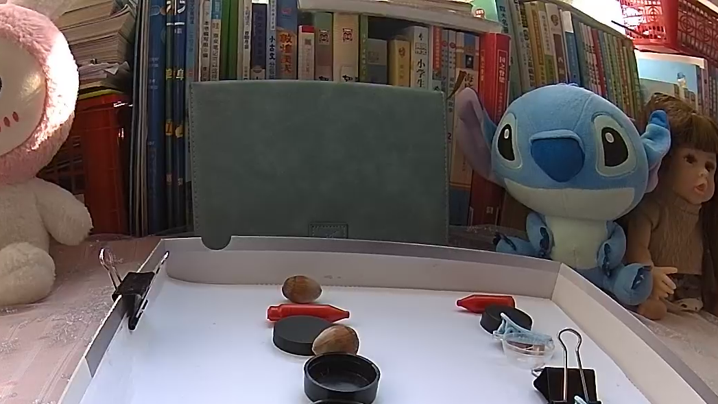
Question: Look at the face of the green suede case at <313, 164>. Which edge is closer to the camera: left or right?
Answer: Left.

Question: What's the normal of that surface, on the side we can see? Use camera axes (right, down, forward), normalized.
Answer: x=0.26, y=-0.04, z=-0.97

